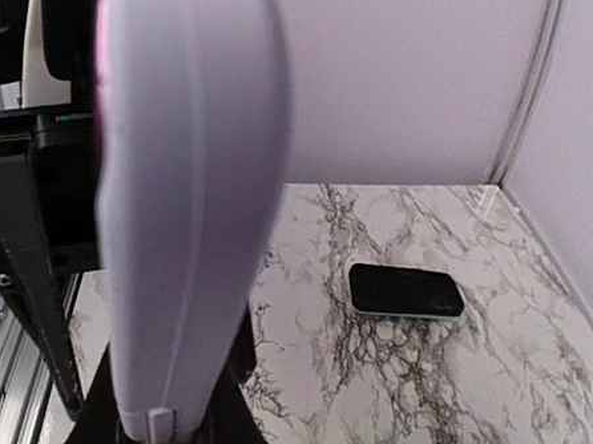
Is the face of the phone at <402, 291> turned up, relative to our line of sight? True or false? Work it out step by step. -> Normal (right, down, forward): [0.20, -0.74, -0.64]
Result: True.
